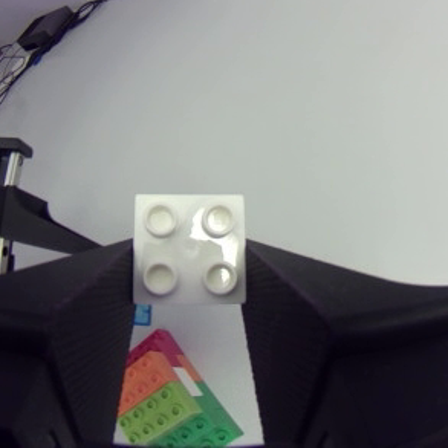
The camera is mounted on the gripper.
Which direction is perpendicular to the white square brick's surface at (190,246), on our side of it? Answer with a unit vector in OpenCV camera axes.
x=0.12, y=-0.12, z=-0.99

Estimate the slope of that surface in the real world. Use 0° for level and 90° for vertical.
35°

